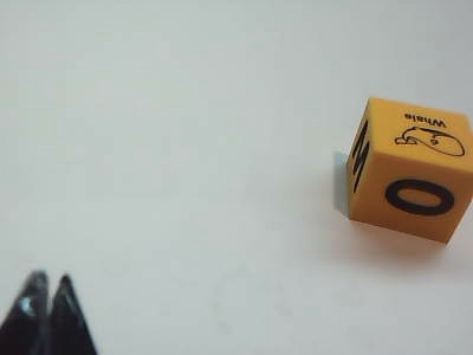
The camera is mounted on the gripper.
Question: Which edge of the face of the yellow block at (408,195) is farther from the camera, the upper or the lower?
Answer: Lower

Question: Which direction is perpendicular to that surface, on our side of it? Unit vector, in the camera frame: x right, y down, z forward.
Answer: x=-0.15, y=0.64, z=-0.75

